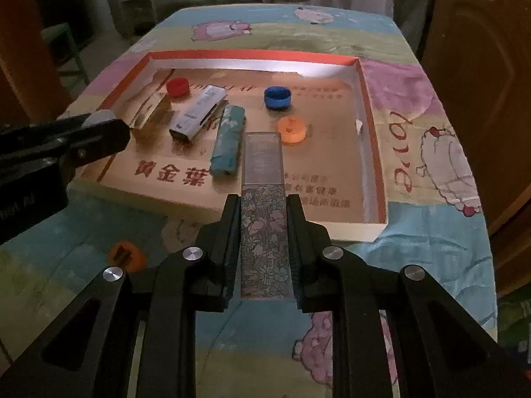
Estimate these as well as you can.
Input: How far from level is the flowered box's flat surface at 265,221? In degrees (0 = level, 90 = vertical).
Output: 7 deg
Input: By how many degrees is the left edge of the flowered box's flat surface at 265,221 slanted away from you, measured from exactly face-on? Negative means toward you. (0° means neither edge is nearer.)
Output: 0
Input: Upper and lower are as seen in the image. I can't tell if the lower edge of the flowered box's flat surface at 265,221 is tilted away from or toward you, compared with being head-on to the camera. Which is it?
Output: Toward
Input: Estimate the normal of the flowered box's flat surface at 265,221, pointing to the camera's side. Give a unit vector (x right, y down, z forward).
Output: x=0.00, y=-0.41, z=-0.91
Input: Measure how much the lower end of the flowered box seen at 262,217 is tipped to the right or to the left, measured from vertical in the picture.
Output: 1 deg right
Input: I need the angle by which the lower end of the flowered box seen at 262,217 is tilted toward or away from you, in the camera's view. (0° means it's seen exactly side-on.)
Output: 23 deg toward
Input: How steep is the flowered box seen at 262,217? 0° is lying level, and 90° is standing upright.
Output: 7 deg
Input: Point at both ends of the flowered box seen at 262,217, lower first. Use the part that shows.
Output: 264,302 and 261,132
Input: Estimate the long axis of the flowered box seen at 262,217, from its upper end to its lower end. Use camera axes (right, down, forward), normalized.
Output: x=0.02, y=0.91, z=-0.42
